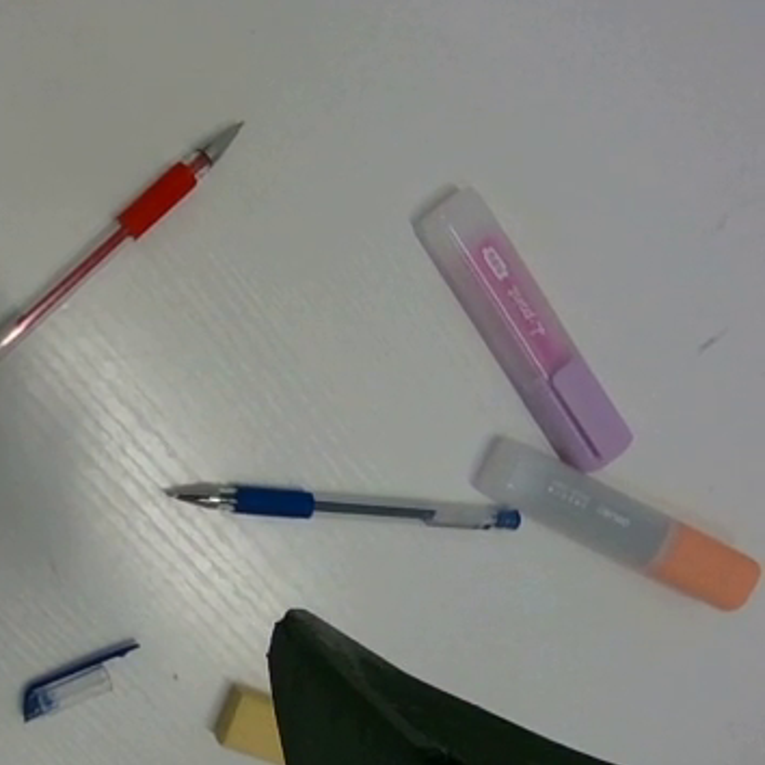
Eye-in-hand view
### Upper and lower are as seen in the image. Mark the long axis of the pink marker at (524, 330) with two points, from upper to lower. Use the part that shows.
(444, 199) and (605, 465)

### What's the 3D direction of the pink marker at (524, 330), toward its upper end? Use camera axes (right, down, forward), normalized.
[-0.52, -0.83, -0.19]

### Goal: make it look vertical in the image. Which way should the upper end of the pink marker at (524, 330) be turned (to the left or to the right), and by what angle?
Turn it right by 31°.

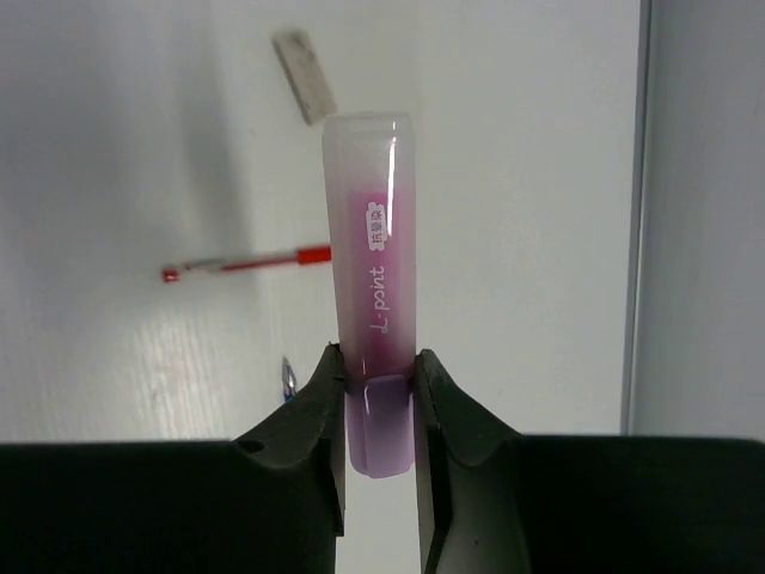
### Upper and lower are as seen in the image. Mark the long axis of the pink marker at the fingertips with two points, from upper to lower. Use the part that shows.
(366, 114) and (381, 477)

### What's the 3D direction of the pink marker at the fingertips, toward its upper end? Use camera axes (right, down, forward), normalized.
[-0.03, -0.94, -0.34]

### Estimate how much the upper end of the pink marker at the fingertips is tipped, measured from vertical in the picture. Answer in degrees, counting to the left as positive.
2

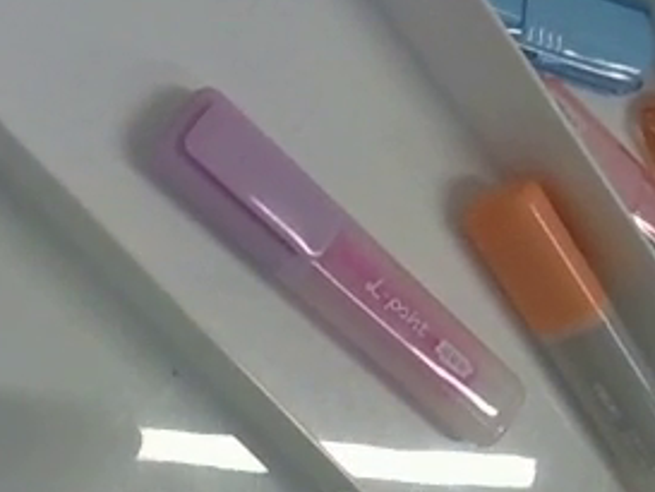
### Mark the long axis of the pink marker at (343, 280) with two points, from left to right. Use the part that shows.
(169, 123) and (507, 427)

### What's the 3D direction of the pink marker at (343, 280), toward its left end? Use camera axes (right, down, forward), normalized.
[-0.70, -0.64, -0.31]

